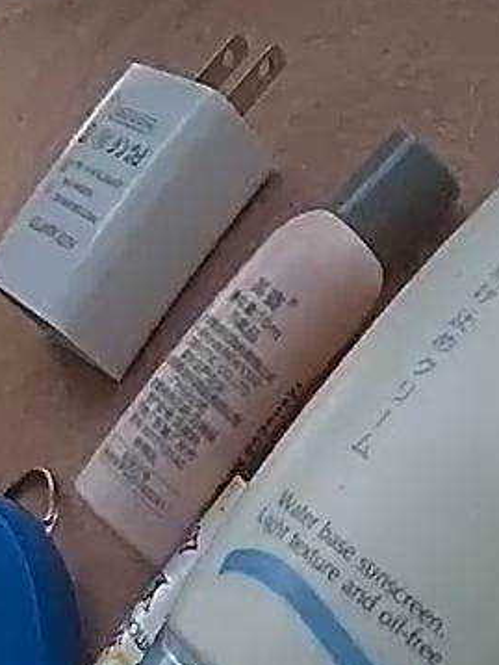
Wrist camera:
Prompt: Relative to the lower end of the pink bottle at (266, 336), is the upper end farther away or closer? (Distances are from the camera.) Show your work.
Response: Ends: upper (439, 158); lower (110, 527)
Axis, lower to upper (right, down, forward): [0.69, -0.71, 0.14]
Result: Farther away

